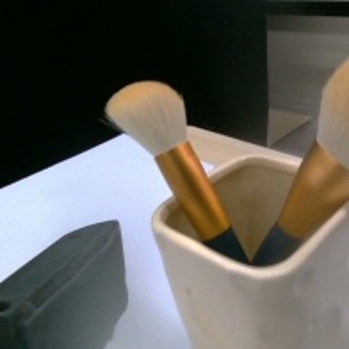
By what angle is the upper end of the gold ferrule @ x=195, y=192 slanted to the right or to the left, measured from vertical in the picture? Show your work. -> Ends: upper x=171, y=148; lower x=217, y=235
Result: 28° to the left
